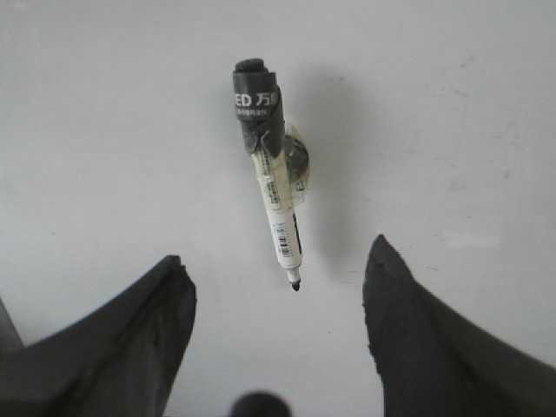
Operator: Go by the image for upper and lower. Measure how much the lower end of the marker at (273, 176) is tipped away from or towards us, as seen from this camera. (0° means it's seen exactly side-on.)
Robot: 35° away from us
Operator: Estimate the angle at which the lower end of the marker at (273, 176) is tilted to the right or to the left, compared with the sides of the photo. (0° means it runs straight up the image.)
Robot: 12° to the right
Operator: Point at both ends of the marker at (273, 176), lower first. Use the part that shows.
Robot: (297, 290) and (248, 59)
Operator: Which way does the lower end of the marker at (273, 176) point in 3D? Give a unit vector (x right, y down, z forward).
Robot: [0.17, 0.79, 0.59]
